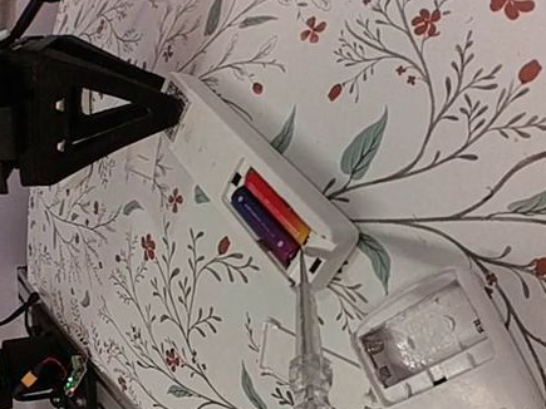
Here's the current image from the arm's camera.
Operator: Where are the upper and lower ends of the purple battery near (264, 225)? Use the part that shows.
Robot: (235, 191) and (294, 259)
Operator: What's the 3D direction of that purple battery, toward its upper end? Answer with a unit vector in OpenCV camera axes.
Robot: (-0.57, -0.62, 0.54)
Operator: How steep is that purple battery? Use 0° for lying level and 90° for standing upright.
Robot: 2 deg
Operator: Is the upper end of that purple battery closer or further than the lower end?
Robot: further
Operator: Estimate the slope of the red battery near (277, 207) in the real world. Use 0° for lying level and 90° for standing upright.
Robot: 2 deg
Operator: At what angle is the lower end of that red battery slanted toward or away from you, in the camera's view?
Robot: toward me by 33 deg
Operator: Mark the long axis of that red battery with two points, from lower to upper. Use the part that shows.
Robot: (308, 240) and (245, 174)
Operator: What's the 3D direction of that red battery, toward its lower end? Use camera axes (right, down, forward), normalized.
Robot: (0.58, 0.61, -0.54)
